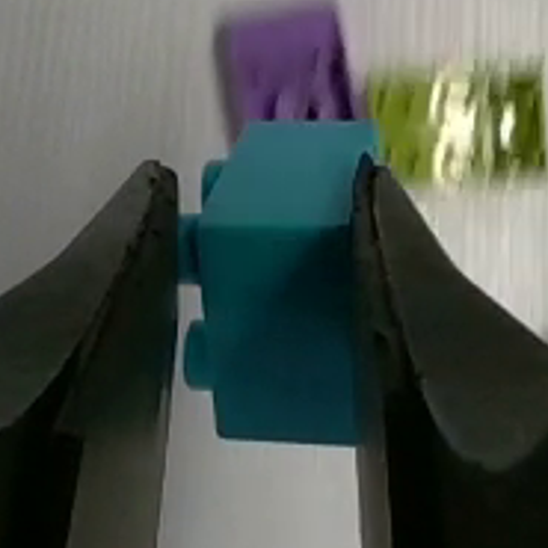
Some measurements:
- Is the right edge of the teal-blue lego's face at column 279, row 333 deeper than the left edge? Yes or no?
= no
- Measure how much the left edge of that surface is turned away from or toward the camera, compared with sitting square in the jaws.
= away from the camera by 6°
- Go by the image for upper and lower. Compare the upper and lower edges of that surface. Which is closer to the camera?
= the upper edge
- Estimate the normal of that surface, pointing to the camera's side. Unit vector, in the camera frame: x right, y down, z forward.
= x=-0.14, y=0.52, z=-0.84
